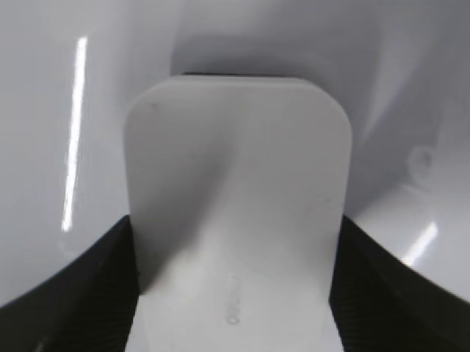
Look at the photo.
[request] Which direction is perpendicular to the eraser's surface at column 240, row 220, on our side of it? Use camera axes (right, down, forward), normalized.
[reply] x=-0.02, y=0.37, z=-0.93
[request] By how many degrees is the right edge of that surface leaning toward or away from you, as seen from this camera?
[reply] 0°
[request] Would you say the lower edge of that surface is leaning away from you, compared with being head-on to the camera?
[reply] yes
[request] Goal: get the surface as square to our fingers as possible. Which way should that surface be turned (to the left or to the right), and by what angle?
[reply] turn it 2° to the right
